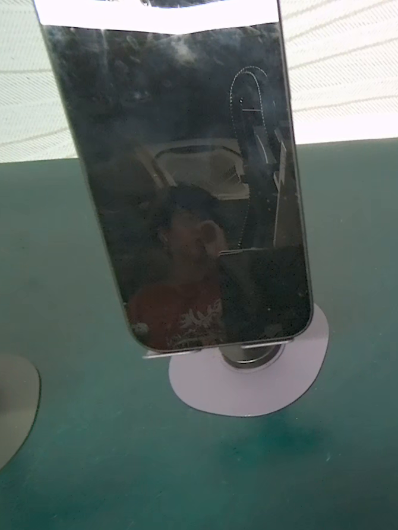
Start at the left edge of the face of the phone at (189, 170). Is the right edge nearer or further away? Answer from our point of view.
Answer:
Nearer.
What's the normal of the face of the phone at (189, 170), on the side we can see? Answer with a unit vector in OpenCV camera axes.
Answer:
x=-0.21, y=0.23, z=-0.95
